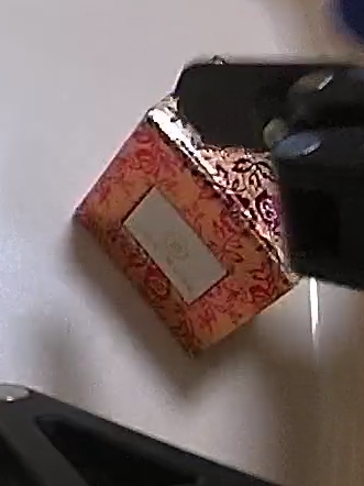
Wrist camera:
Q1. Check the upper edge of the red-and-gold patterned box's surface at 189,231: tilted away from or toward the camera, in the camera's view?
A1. toward

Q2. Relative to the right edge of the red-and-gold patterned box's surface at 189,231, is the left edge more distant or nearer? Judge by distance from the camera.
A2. more distant

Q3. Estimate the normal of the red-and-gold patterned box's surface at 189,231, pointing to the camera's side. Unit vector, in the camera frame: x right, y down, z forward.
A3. x=-0.57, y=0.49, z=-0.65

